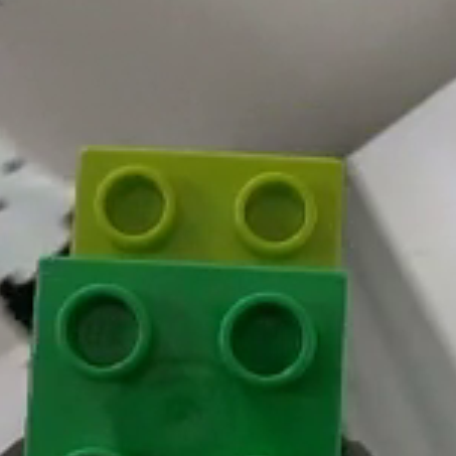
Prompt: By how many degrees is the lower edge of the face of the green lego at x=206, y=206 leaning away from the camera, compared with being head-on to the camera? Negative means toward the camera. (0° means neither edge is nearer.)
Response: -17

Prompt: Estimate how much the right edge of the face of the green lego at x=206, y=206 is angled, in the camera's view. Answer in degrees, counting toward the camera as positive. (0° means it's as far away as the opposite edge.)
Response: 2

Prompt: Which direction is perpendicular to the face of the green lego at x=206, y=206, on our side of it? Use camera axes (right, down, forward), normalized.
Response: x=-0.01, y=-0.28, z=-0.96

